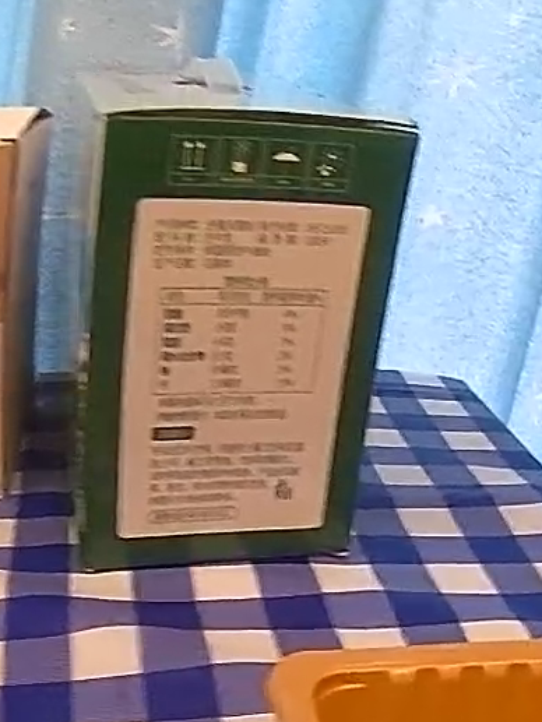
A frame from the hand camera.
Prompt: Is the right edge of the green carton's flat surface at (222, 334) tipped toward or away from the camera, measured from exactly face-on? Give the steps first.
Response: Normal (right, down, forward): x=0.20, y=0.34, z=-0.92
Result: Away from the camera.

